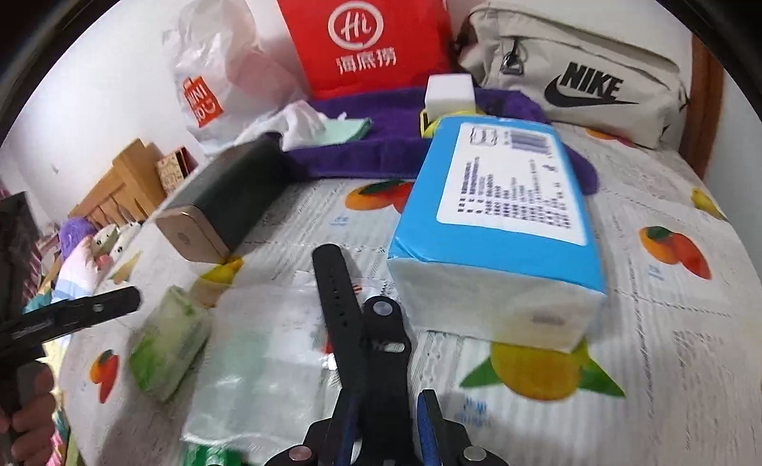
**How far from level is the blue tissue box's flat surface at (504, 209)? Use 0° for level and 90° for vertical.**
3 degrees

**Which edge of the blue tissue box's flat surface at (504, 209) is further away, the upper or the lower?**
upper

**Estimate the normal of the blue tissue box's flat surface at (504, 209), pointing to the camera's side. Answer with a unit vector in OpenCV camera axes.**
[-0.20, -0.72, -0.66]

